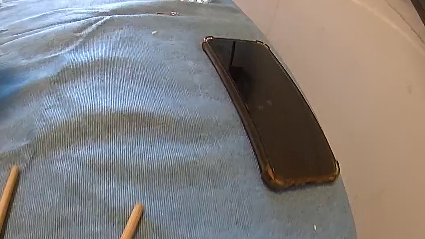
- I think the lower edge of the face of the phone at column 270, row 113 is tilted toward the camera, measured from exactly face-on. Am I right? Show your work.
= Normal (right, down, forward): [0.23, -0.63, -0.74]
Result: Yep
